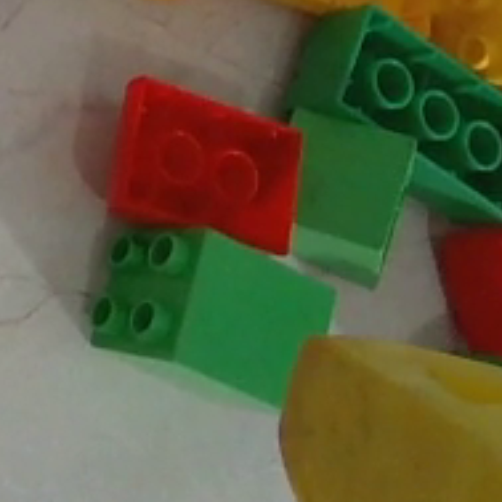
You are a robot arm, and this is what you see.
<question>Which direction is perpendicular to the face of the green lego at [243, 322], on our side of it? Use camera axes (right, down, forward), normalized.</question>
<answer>[0.64, -0.01, -0.77]</answer>
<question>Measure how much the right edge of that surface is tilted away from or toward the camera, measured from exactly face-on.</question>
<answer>Away by 39°</answer>
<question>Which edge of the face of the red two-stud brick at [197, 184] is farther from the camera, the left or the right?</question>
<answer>Right</answer>
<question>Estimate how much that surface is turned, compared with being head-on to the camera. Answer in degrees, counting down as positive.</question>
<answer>-6</answer>
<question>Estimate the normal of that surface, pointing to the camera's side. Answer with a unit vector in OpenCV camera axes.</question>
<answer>[0.62, -0.04, -0.78]</answer>
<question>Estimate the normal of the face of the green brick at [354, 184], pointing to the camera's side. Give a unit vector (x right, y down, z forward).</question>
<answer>[-0.07, -0.26, -0.96]</answer>
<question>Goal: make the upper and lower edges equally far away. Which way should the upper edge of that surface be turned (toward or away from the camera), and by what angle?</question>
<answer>Turn it toward the camera by 18°</answer>
